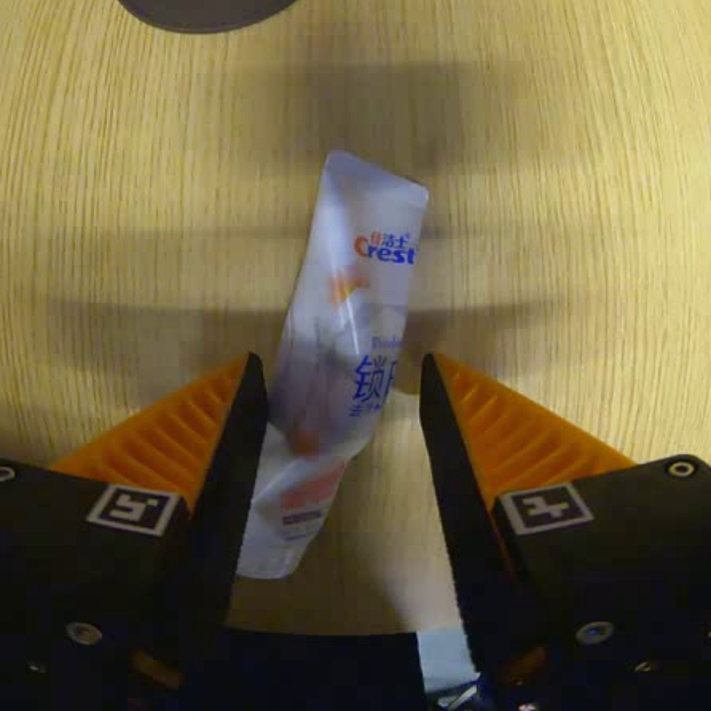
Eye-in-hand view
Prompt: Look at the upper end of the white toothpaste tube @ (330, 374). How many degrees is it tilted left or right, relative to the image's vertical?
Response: 17° right

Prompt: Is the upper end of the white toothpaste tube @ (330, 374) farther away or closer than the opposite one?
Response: Closer

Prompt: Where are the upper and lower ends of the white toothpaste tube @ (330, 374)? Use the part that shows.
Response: (389, 161) and (263, 580)

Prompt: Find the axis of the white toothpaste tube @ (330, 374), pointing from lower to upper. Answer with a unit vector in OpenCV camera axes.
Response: (0.23, -0.94, -0.25)

